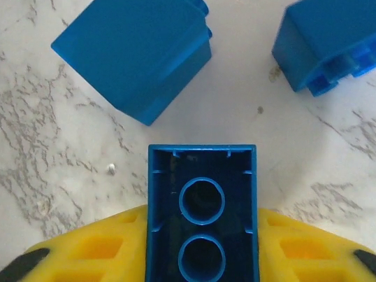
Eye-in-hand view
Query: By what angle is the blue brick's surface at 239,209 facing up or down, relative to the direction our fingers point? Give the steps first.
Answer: Normal (right, down, forward): [-0.21, -0.14, -0.97]
Fingers: [0.05, -0.50, 0.87]
Result: up by 38 degrees
